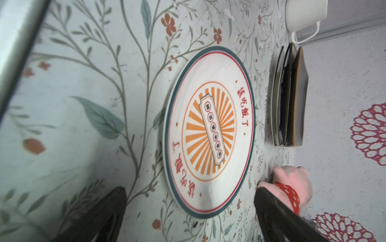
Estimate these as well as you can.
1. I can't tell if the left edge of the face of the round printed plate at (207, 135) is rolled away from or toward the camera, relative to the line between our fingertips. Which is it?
Toward.
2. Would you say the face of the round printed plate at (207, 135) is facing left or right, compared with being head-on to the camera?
Right.
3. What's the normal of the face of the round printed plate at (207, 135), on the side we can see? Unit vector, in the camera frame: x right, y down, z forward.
x=0.73, y=0.05, z=-0.68
